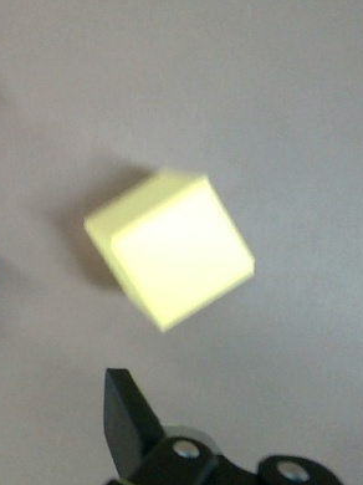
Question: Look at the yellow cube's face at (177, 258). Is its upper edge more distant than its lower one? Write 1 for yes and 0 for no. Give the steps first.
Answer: Normal (right, down, forward): x=0.41, y=0.20, z=-0.89
Result: 0

